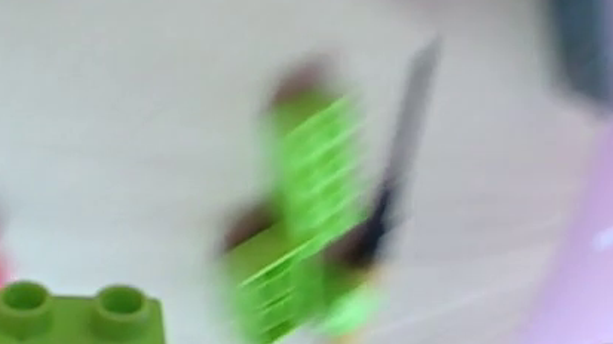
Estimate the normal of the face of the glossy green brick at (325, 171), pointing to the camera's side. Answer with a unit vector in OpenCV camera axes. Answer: (0.66, 0.36, -0.66)
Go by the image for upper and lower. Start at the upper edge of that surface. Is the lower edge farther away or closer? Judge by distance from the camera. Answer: Farther away.
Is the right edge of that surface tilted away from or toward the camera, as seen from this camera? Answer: Away.
